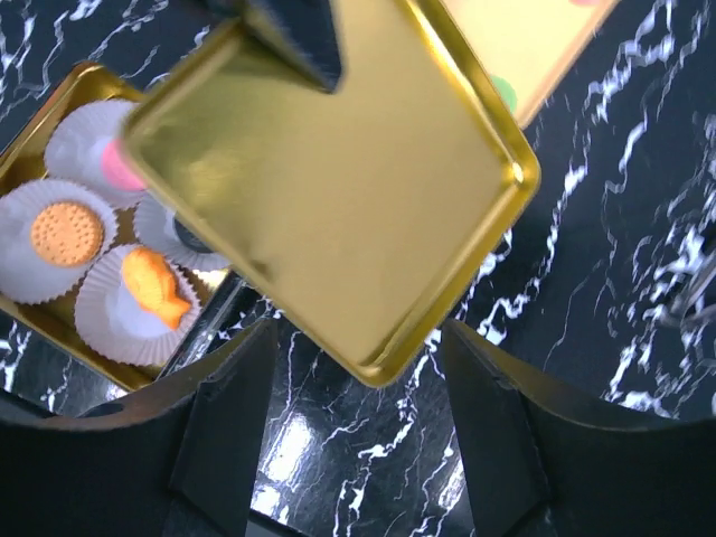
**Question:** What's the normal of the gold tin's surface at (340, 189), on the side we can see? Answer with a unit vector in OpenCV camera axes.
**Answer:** [0.49, 0.14, -0.86]

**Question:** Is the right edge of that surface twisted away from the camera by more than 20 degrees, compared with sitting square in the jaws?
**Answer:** yes

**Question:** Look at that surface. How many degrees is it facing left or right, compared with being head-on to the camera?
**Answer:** right by 27 degrees

